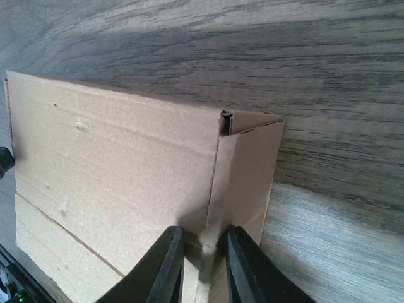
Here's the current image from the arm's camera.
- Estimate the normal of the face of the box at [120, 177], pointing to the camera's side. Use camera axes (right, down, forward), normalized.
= [-0.58, 0.15, -0.80]
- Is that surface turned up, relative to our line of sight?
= nope
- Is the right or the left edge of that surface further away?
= left
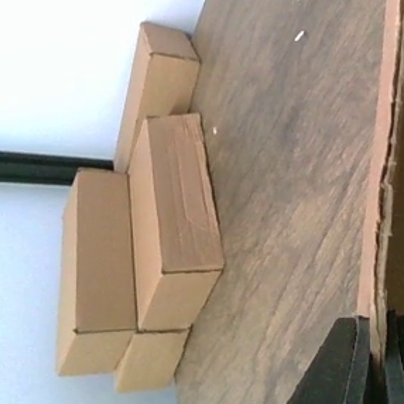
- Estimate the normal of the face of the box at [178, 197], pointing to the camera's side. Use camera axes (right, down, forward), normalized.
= [0.13, -0.60, -0.79]
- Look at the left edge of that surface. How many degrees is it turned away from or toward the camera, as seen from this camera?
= 7 degrees toward
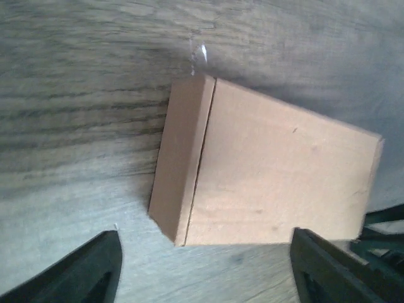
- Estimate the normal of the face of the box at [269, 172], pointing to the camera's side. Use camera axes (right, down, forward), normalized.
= [0.47, 0.16, -0.87]
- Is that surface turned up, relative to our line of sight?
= nope
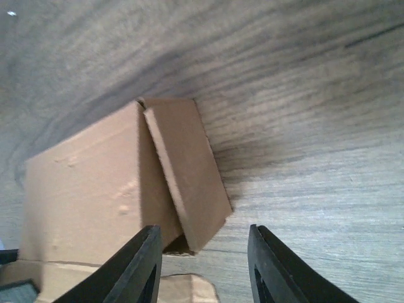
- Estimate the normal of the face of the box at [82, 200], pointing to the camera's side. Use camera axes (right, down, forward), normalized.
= [-0.60, -0.10, -0.79]
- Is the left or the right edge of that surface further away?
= left
